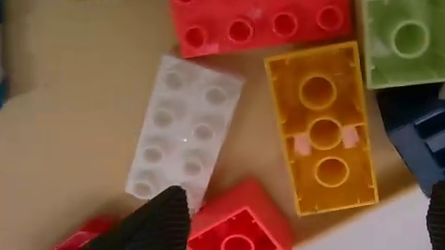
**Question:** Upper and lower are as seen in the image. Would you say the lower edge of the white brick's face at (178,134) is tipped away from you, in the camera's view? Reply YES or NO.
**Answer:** YES

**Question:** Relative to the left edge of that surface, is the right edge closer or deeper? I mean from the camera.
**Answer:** Closer

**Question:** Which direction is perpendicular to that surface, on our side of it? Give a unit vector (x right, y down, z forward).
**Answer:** (-0.29, 0.36, -0.89)

